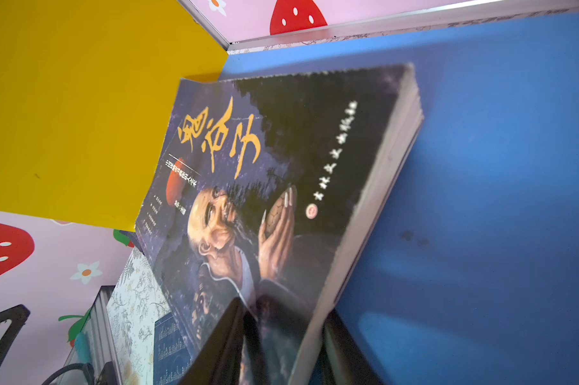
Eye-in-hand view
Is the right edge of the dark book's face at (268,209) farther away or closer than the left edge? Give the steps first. Normal (right, down, forward): x=-0.64, y=-0.19, z=-0.75
Result: Closer.
